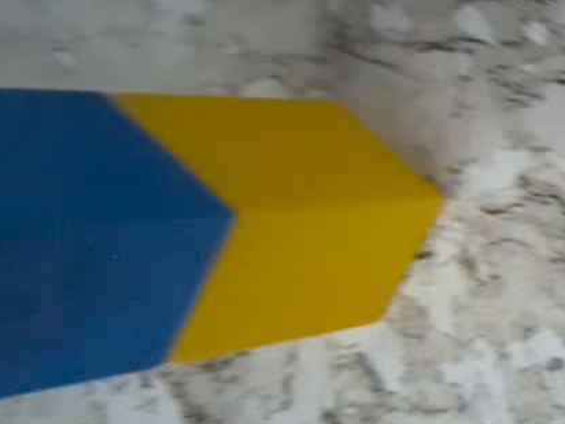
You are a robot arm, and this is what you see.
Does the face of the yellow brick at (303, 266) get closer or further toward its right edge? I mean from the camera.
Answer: further
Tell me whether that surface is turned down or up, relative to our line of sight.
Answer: down
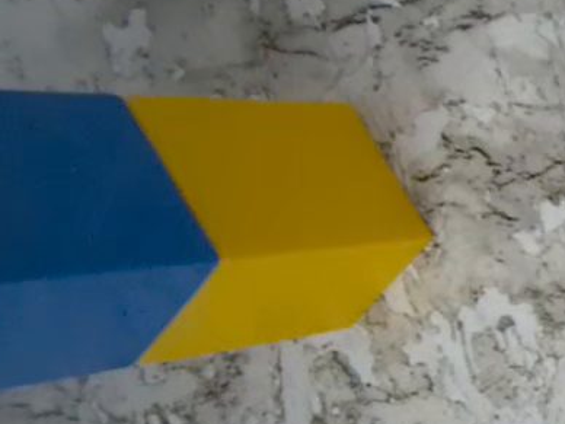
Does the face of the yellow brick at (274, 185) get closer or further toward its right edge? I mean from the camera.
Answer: further
